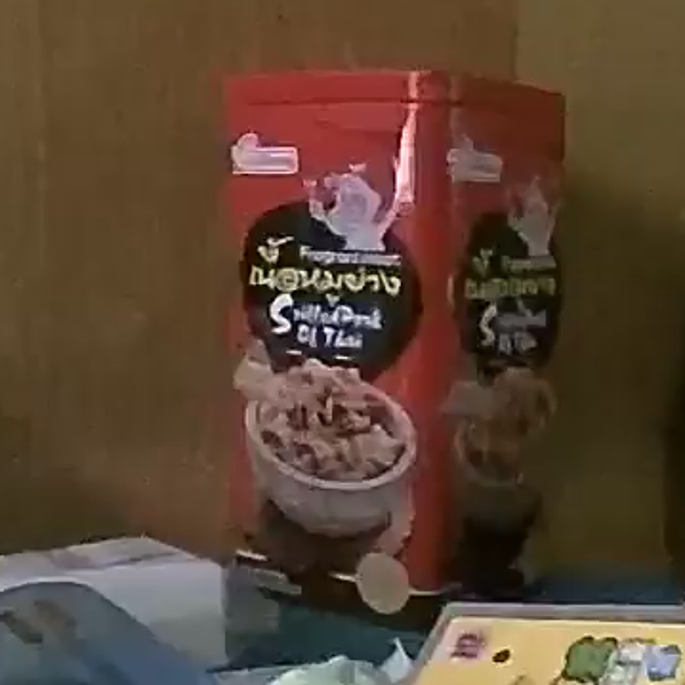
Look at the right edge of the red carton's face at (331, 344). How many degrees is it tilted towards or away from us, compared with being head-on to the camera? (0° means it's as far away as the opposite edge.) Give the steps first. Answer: Normal (right, down, forward): x=-0.61, y=0.06, z=-0.79
Result: 38° towards us
